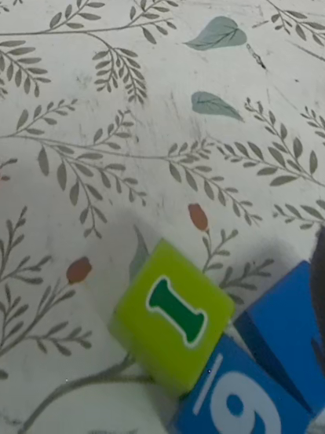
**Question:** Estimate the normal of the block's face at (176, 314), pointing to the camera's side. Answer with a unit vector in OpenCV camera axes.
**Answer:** x=0.11, y=-0.34, z=-0.93

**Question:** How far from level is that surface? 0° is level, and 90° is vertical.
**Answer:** 4 degrees

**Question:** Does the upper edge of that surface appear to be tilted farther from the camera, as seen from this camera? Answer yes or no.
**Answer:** Yes

